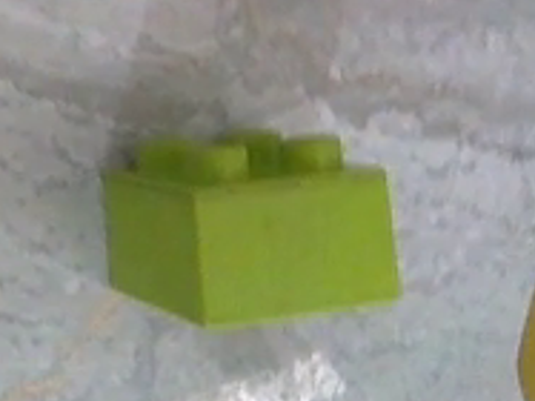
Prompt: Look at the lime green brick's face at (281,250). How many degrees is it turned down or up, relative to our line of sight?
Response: 9° down

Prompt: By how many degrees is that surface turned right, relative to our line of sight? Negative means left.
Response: 31

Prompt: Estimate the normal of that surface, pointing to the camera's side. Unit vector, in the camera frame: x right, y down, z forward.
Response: [0.50, 0.09, -0.86]

